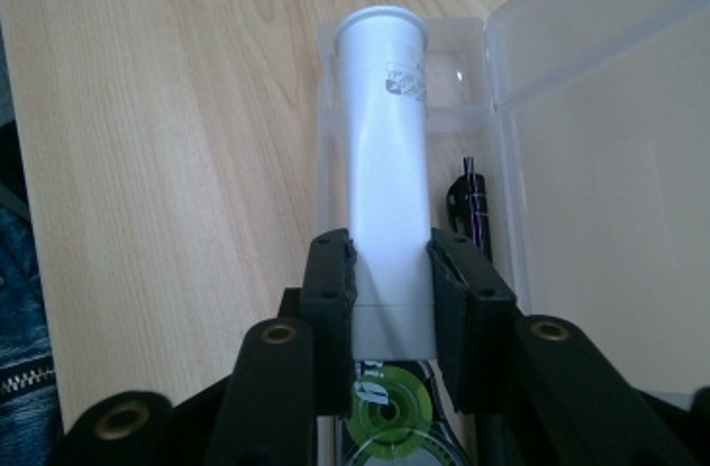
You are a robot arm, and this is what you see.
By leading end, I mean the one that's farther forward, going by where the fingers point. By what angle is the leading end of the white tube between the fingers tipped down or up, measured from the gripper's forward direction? Up by 70 degrees.
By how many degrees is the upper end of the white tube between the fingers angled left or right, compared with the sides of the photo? Left by 3 degrees.
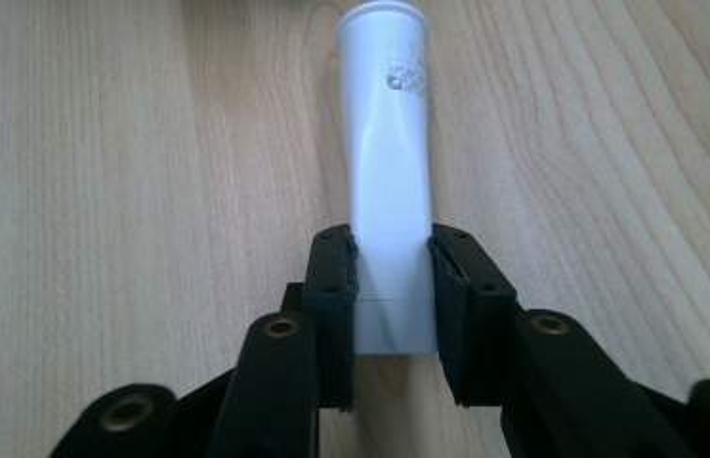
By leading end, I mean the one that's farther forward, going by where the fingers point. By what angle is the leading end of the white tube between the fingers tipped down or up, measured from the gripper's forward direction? Up by 60 degrees.
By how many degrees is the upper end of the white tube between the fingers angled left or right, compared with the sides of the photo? Left by 4 degrees.
